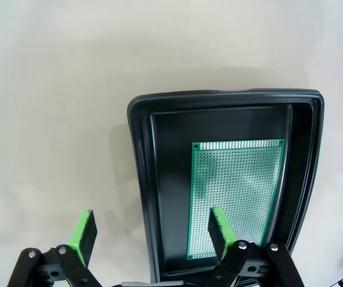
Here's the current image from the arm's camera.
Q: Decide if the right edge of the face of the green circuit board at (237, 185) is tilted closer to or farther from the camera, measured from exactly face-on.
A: farther
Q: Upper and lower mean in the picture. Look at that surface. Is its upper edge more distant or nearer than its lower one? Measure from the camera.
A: nearer
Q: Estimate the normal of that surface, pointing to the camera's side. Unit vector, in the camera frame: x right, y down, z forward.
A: (0.11, 0.30, -0.95)
